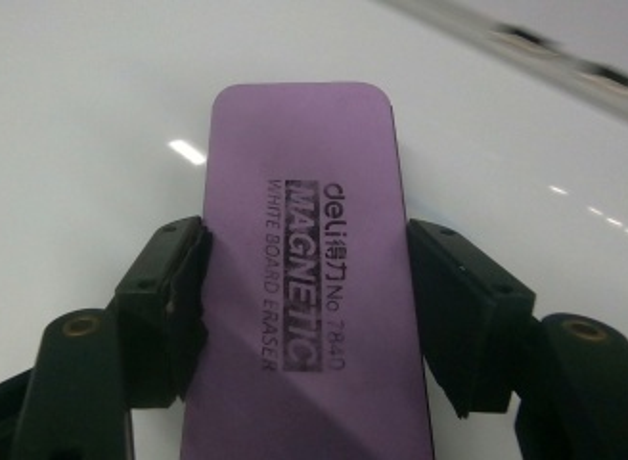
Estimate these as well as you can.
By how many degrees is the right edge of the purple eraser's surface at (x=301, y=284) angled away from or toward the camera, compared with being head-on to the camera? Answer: 2 deg away
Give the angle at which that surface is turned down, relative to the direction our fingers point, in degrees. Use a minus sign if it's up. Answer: -40
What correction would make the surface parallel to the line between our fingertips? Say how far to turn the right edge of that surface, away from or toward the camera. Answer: Turn it 3 deg away from the camera
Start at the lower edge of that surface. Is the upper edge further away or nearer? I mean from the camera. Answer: Further away
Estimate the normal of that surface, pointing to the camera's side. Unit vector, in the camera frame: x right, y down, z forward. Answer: x=0.07, y=-0.37, z=-0.93
